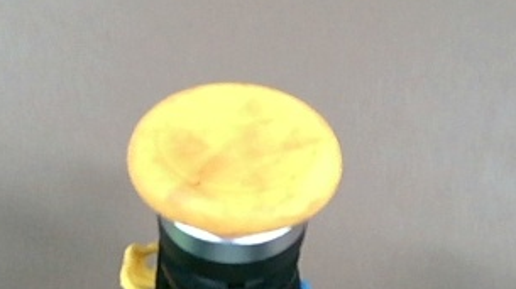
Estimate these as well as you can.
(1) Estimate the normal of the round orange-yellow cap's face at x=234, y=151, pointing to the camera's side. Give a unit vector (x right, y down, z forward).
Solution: (0.01, -0.70, -0.72)
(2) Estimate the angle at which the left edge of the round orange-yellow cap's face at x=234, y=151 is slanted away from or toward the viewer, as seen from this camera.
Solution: 1° away.
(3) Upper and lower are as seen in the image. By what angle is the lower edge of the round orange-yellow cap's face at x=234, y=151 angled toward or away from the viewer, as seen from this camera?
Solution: 44° toward.
